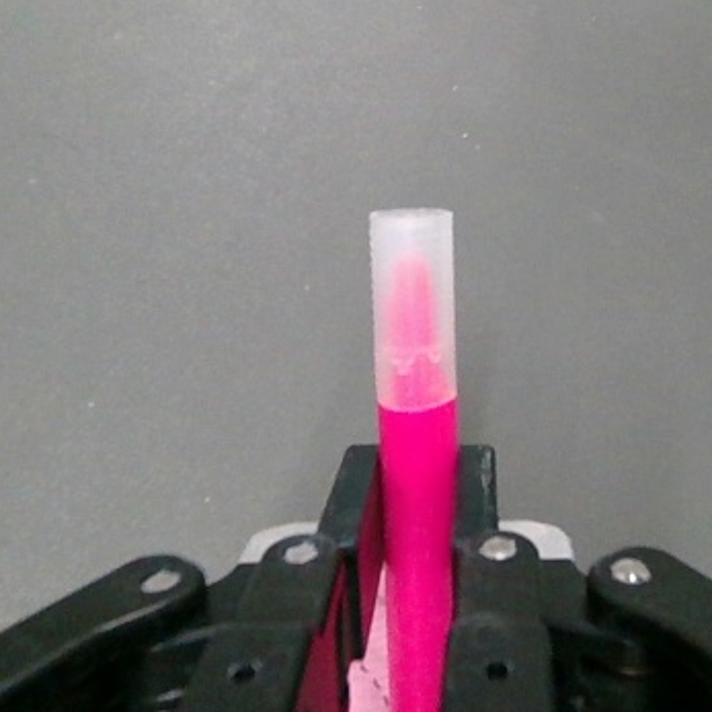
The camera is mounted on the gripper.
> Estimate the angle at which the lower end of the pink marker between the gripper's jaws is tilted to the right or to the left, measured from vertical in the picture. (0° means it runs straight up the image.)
1 degree right
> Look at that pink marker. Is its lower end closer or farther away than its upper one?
Farther away
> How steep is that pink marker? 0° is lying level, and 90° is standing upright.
35 degrees
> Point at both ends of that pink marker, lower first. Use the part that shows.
[419, 711] and [413, 210]
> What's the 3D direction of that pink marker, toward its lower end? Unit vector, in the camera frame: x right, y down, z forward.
x=0.03, y=0.97, z=0.23
